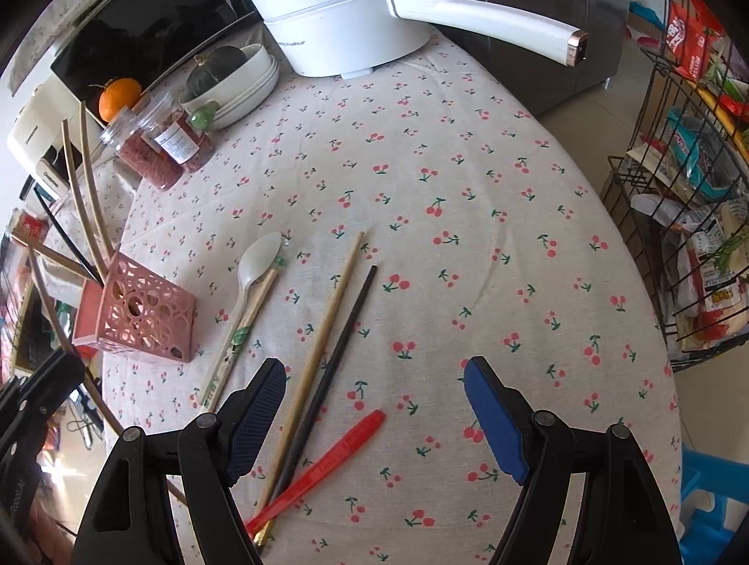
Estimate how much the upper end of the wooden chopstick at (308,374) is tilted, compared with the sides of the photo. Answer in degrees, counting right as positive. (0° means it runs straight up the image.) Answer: 20
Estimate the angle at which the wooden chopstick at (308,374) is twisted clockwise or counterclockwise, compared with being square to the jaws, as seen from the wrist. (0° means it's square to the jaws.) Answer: 22° clockwise
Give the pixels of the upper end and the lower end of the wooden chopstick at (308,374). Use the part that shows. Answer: (363,232) and (260,516)
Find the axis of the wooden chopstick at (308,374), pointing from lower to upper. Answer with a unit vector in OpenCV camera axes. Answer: [0.33, -0.90, 0.28]
